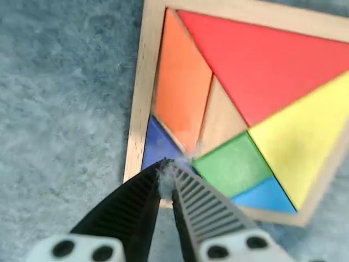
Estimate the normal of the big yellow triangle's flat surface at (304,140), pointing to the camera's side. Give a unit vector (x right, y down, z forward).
(0.05, 0.39, -0.92)
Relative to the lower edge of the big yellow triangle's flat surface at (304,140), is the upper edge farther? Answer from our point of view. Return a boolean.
False
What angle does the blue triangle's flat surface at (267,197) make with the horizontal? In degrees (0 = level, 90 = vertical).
3 degrees.
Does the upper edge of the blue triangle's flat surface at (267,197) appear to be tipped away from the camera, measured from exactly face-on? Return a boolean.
False
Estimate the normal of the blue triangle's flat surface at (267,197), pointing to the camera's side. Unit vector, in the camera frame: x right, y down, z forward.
(0.03, 0.41, -0.91)
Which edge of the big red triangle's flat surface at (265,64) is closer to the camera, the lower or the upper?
Upper.
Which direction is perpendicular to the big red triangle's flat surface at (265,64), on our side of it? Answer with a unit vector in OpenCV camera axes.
(0.02, 0.38, -0.93)
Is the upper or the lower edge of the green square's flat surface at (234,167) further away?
Lower.
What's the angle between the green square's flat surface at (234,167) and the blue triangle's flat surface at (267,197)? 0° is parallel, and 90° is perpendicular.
1 degree.
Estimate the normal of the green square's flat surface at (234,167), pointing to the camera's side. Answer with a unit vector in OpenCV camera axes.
(0.03, 0.39, -0.92)
